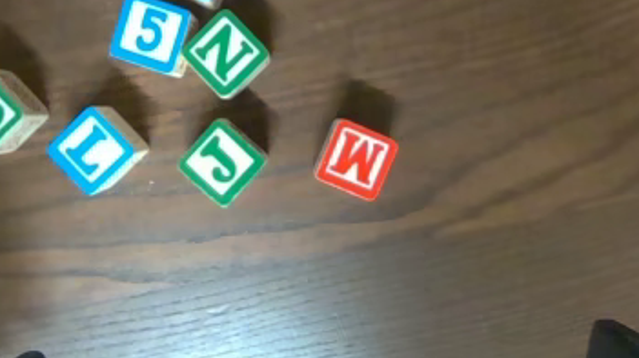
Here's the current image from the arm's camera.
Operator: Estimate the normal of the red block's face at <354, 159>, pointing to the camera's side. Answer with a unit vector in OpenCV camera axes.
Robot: [0.05, 0.11, -0.99]
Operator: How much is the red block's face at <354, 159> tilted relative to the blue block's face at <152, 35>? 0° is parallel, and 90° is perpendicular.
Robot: 0°
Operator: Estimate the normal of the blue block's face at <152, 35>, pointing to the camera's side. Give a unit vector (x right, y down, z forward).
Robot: [0.06, 0.11, -0.99]
